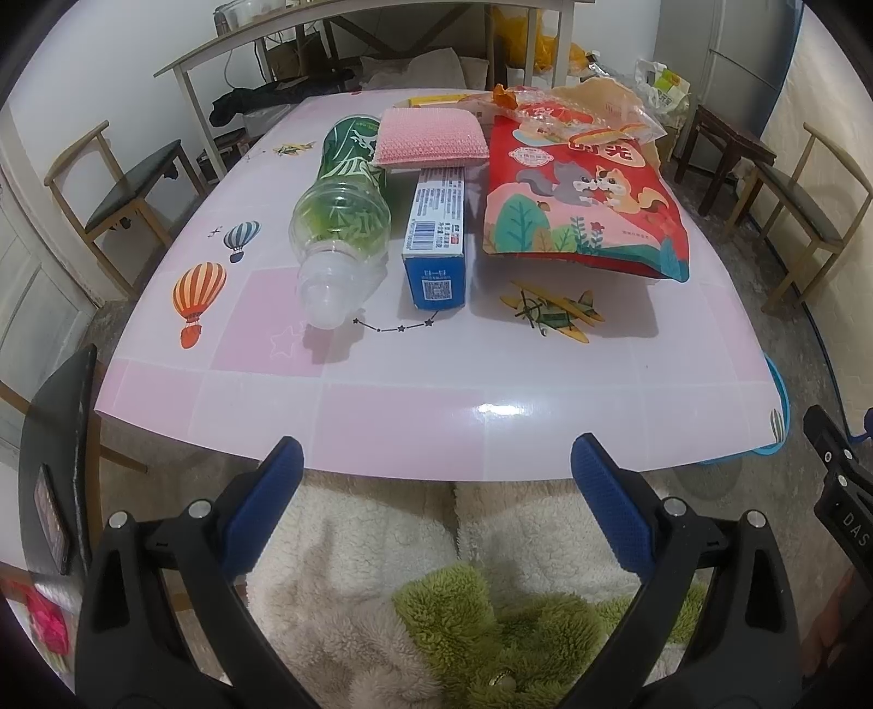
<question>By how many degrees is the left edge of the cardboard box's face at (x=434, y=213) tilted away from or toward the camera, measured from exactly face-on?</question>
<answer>6° away</answer>
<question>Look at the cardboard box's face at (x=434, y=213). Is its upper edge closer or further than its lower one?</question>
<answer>further</answer>
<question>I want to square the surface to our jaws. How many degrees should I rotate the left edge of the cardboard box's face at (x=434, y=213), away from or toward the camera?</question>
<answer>turn it 4° toward the camera</answer>
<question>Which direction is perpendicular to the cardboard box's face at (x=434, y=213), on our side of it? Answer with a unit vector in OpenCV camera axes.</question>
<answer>(-0.05, -0.49, -0.87)</answer>
